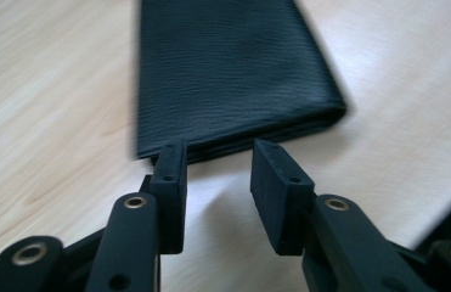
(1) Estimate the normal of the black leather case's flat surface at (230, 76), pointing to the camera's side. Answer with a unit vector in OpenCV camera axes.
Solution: [-0.20, -0.46, -0.86]
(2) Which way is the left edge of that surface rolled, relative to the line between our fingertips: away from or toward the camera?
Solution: away
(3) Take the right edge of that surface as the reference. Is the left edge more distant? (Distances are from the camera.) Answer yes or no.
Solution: yes
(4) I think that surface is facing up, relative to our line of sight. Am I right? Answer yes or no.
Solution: yes
